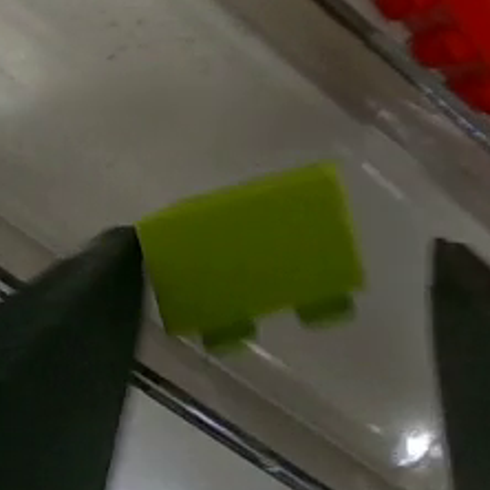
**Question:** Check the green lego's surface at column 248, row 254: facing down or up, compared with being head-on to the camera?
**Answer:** Down.

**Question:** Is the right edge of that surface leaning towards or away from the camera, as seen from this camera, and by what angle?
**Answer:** 0°.

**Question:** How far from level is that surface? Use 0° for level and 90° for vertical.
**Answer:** 13°.

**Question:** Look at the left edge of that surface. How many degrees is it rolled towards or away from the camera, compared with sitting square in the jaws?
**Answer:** 4° towards.

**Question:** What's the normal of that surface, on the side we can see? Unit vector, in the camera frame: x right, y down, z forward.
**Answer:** [-0.01, 0.16, -0.99]

